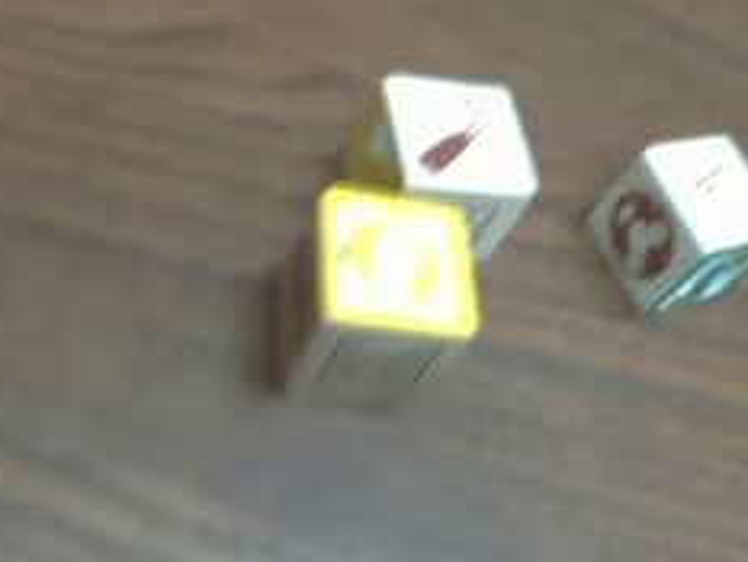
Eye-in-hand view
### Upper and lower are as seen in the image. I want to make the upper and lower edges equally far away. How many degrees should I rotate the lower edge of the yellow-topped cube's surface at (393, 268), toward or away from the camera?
Turn it away from the camera by 35 degrees

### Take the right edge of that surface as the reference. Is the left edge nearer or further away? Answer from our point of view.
Nearer

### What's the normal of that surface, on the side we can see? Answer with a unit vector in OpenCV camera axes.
[0.32, -0.53, -0.79]

